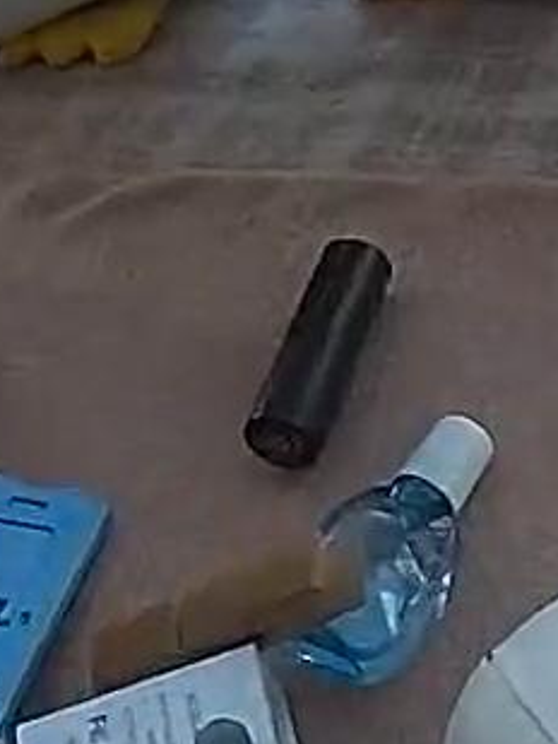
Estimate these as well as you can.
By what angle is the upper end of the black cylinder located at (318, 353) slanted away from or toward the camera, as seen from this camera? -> away by 36°
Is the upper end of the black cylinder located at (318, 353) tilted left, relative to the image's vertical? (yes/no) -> no
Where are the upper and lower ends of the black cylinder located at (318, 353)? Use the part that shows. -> (364, 241) and (274, 466)
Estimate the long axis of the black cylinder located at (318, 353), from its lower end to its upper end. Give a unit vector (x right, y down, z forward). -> x=0.31, y=-0.76, z=0.57
